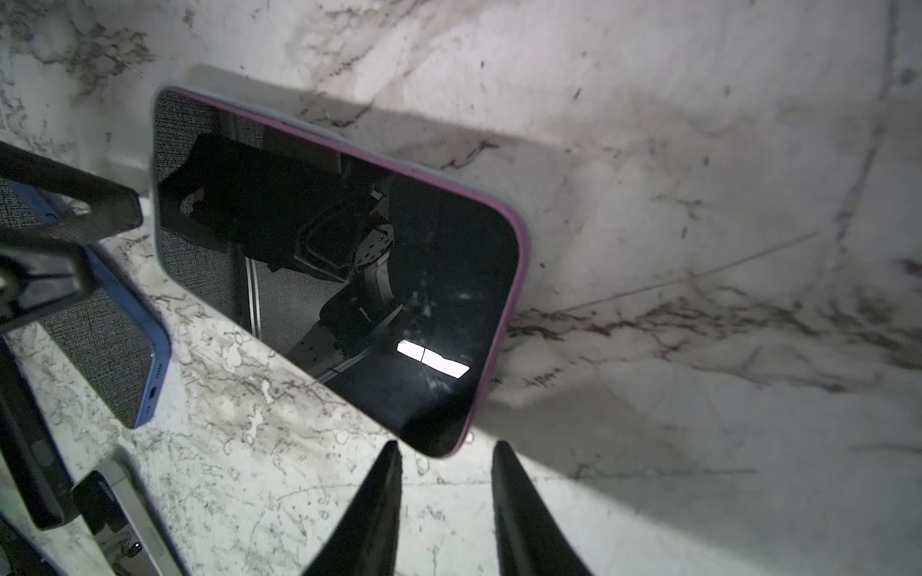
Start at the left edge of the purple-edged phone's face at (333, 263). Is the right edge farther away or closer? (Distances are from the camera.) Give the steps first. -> Normal (right, down, forward): [-0.36, 0.24, -0.90]
Result: closer
